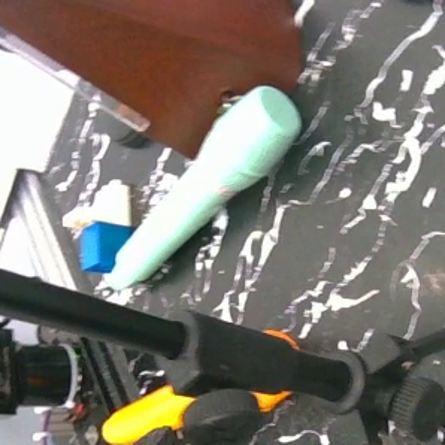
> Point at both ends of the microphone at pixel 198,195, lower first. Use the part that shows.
110,288 and 290,100
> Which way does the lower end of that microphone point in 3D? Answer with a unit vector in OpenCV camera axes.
x=-0.54, y=0.49, z=0.68
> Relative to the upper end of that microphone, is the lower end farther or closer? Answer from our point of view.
farther
